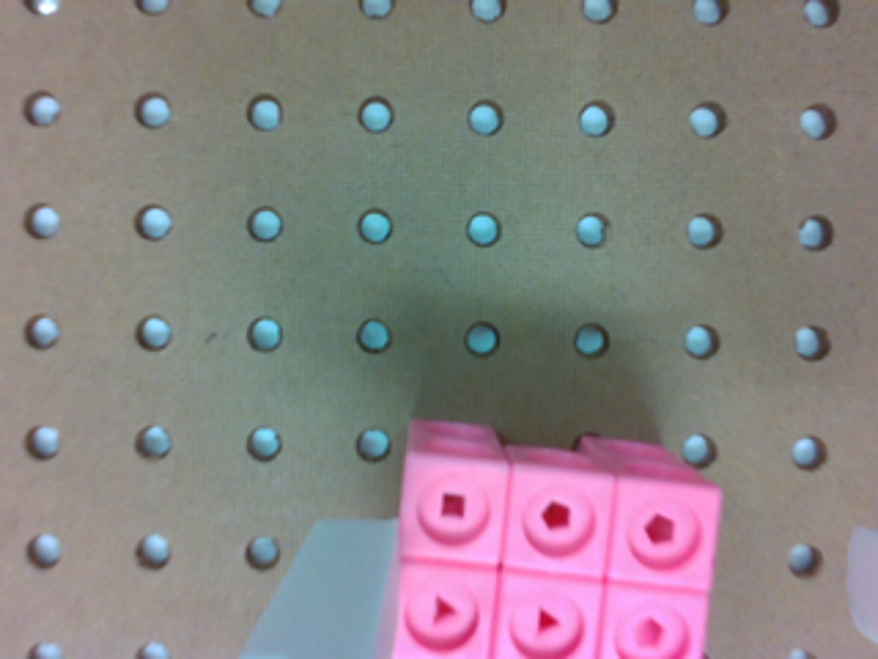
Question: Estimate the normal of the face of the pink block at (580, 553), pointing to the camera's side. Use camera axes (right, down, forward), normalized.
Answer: x=0.03, y=0.00, z=-1.00

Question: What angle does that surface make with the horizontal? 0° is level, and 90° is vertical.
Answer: 3°

